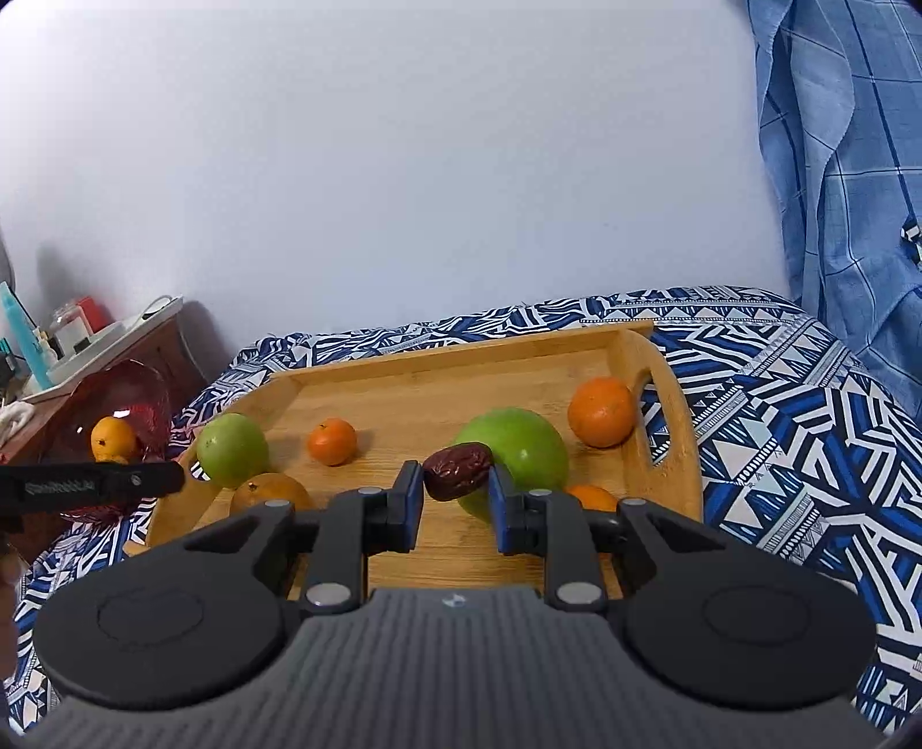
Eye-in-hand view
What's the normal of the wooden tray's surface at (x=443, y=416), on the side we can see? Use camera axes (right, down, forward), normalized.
x=-0.25, y=-0.84, z=-0.49
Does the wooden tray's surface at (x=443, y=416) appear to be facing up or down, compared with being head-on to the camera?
Up.
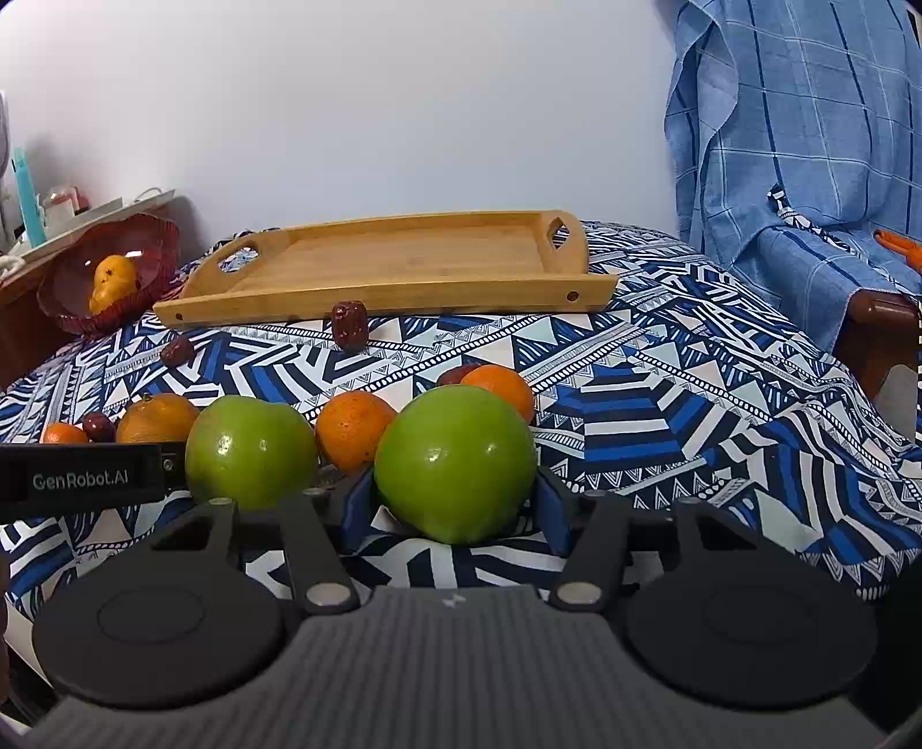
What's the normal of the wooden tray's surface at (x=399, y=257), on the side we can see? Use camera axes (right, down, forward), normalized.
x=-0.05, y=-0.85, z=-0.52
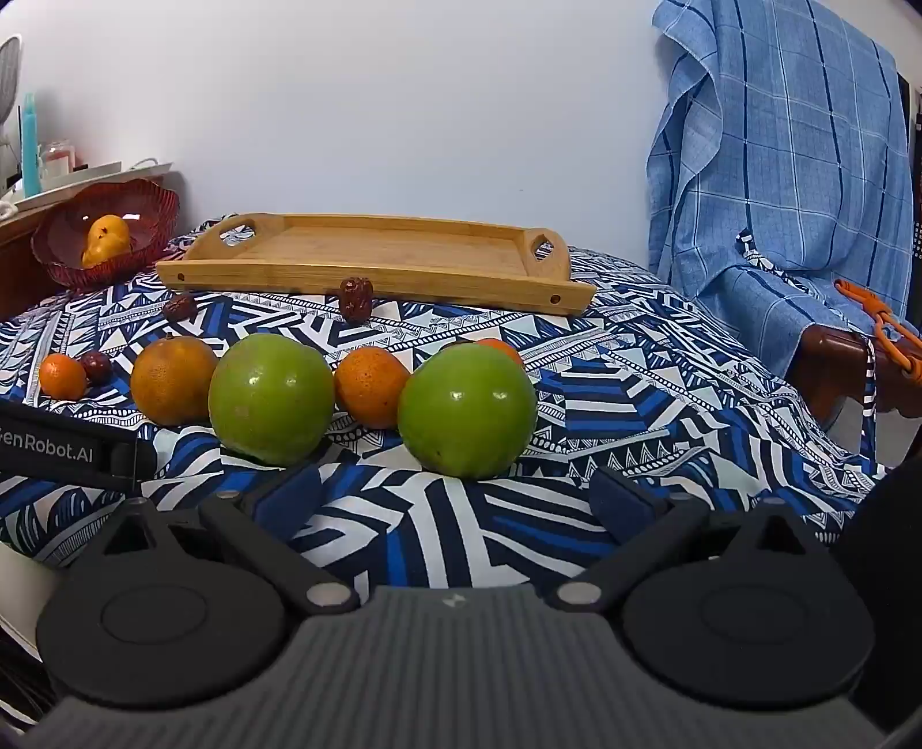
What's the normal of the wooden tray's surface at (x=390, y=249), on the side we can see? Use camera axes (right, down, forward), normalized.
x=0.09, y=-0.87, z=-0.48
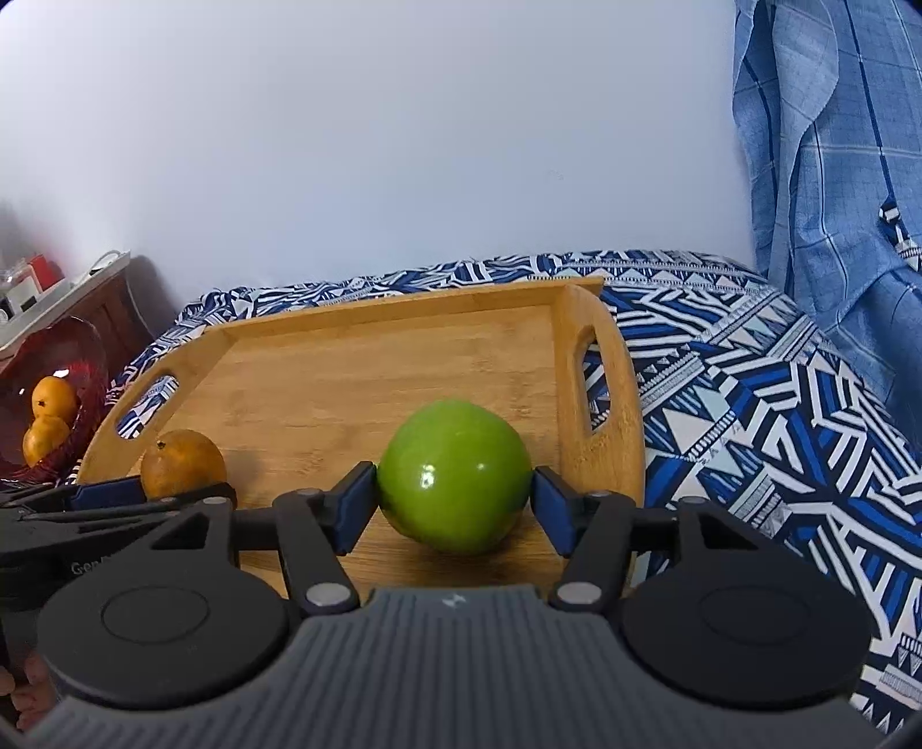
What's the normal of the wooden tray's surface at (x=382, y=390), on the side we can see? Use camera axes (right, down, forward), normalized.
x=-0.18, y=-0.80, z=-0.58
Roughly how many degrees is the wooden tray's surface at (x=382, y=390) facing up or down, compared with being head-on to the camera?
Up by 54°.
